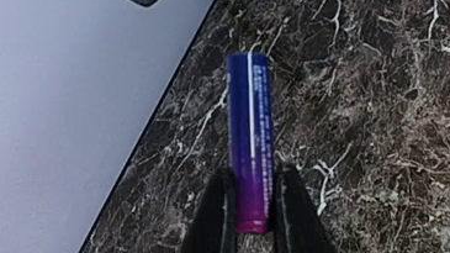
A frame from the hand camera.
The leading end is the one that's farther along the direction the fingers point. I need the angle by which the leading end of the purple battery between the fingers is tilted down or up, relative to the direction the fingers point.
up by 35°
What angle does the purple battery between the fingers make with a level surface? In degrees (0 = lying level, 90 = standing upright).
26°
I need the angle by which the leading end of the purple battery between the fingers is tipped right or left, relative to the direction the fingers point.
left by 1°
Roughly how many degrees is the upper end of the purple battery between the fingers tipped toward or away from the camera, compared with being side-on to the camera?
away by 7°
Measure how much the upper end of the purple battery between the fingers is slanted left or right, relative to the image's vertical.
left by 2°
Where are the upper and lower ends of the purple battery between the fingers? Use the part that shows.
(249, 52) and (254, 233)
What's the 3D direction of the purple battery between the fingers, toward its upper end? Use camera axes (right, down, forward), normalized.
[-0.01, -0.99, 0.15]
